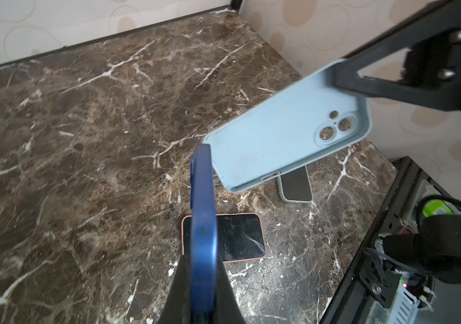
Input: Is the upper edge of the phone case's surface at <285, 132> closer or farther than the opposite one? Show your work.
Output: Normal (right, down, forward): x=0.02, y=0.44, z=-0.90
Result: Closer
